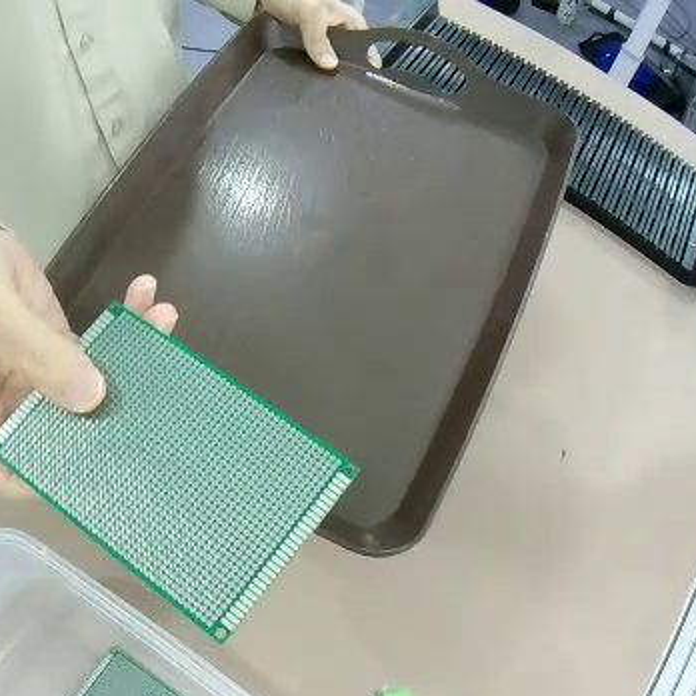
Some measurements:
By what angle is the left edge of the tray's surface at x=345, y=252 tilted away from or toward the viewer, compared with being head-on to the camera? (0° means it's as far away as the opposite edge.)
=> 5 deg toward the viewer
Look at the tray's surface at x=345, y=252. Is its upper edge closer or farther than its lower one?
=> farther
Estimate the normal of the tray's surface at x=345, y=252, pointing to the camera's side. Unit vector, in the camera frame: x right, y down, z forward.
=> (0.08, -0.43, -0.90)
